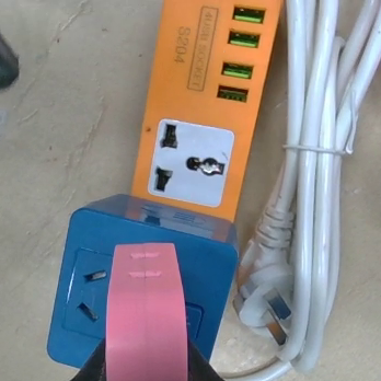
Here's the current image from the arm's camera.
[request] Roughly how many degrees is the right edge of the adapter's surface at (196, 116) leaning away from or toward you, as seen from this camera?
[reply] 4 degrees toward.
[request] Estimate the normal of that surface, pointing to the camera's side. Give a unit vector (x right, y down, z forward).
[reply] [-0.08, 0.07, -0.99]
